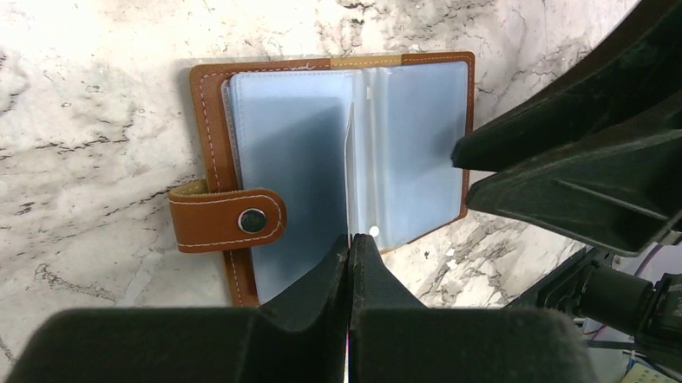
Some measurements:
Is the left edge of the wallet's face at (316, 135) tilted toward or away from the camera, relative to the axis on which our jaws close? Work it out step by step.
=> Normal (right, down, forward): [0.59, 0.22, -0.77]
Line between the fingertips: [1.00, 0.00, -0.07]
Result: toward the camera
